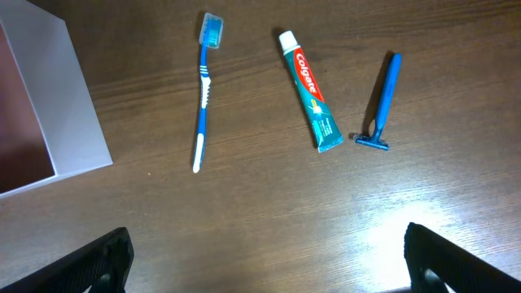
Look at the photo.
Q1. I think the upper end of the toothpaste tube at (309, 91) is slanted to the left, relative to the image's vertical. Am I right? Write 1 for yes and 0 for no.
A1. 1

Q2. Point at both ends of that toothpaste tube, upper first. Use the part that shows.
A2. (285, 32) and (332, 147)

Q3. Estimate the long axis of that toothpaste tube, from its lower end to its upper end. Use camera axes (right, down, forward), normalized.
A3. [-0.40, -0.90, -0.15]

